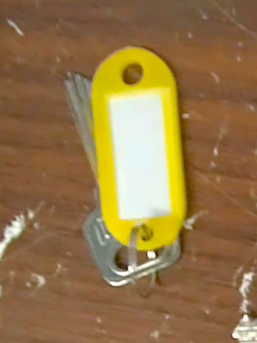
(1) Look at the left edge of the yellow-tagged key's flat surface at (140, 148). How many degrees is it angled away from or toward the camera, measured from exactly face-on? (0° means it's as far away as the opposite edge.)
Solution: 19 degrees away.
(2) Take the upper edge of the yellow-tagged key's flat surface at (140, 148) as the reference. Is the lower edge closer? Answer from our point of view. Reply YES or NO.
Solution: YES
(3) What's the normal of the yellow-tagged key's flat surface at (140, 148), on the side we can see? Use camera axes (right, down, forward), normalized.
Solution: x=-0.33, y=-0.33, z=-0.89
